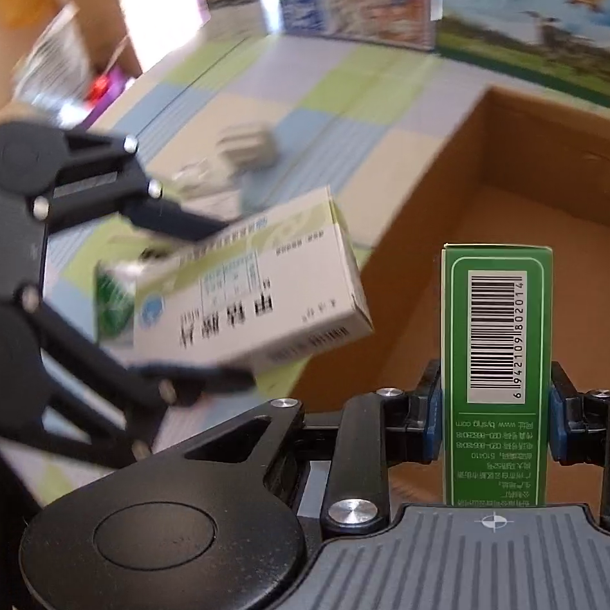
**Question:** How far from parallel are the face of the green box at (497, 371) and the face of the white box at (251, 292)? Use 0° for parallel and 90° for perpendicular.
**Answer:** 22°

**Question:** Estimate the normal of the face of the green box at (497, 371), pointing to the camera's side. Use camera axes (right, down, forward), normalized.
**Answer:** x=-0.33, y=-0.08, z=-0.94

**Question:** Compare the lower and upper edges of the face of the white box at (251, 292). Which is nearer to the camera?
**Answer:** the lower edge

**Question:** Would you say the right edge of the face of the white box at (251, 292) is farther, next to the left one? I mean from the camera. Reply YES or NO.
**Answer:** NO

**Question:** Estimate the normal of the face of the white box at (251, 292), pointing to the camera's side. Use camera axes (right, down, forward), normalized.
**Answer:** x=-0.41, y=-0.43, z=-0.80

